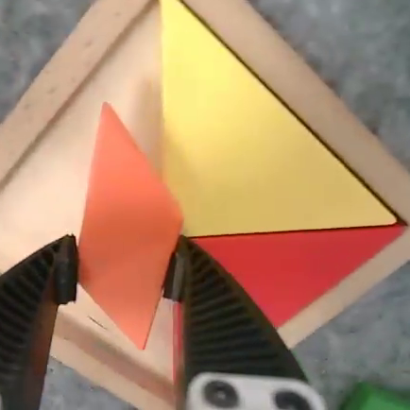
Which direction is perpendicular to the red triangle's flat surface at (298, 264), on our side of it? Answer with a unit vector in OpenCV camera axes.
[0.19, 0.45, -0.87]
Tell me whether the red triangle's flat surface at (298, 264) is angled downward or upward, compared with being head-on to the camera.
down
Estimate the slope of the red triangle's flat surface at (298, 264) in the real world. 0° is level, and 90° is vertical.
4 degrees
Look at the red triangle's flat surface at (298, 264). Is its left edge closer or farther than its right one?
closer
